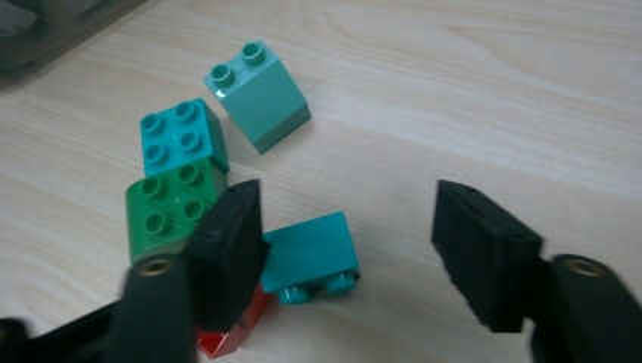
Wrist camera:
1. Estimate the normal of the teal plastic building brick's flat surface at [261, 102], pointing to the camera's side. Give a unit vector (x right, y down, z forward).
[0.32, 0.29, -0.90]
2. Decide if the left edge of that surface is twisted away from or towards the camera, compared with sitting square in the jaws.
towards
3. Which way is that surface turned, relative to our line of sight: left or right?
right
